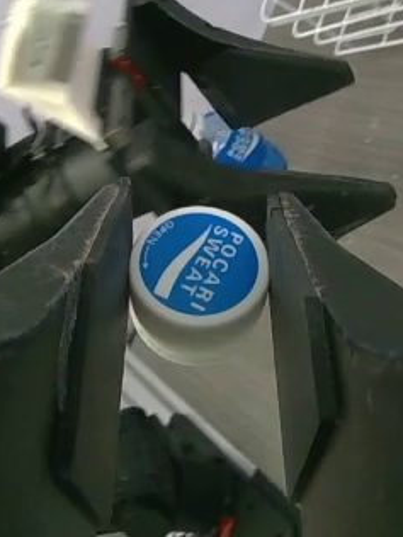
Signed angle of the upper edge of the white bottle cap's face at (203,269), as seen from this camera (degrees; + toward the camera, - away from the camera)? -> -31
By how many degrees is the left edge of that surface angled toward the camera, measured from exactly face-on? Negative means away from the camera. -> 7
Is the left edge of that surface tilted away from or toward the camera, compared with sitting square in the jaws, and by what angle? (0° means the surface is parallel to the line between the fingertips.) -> Toward the camera by 7 degrees
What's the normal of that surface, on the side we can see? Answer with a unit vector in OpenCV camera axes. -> [0.11, -0.51, -0.86]
